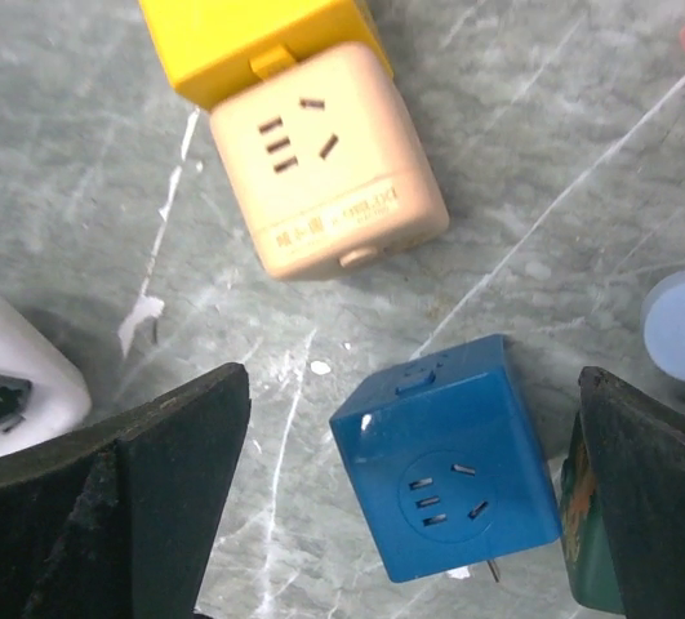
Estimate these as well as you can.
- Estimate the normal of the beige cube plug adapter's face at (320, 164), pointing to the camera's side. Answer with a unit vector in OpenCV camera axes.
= x=-0.30, y=0.08, z=-0.95
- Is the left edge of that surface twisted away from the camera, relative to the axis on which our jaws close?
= Yes
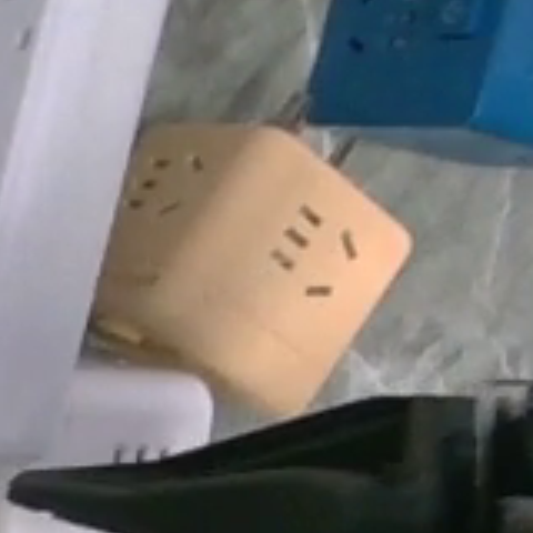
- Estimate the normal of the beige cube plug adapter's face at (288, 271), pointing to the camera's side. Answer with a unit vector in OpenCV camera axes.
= x=0.63, y=0.11, z=-0.77
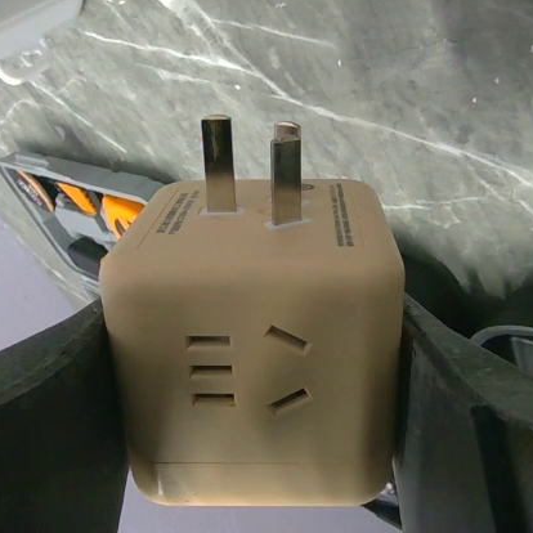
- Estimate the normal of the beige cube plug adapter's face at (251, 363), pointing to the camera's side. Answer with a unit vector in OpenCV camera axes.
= x=-0.06, y=0.36, z=-0.93
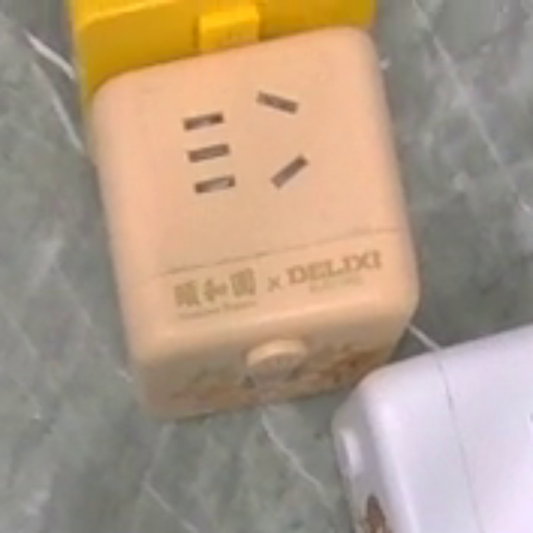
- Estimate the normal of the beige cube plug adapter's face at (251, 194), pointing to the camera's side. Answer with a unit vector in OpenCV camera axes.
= x=0.16, y=-0.30, z=-0.94
